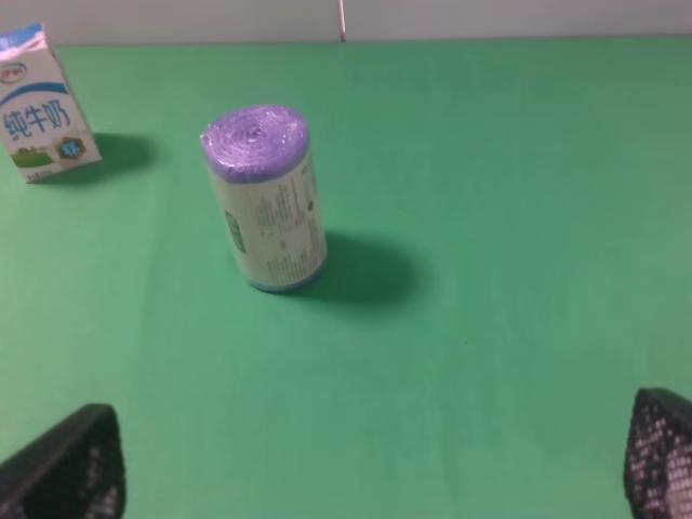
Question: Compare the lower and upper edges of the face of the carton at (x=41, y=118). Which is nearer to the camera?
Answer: Upper

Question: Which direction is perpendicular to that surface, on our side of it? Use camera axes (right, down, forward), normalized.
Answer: [0.40, 0.66, -0.63]

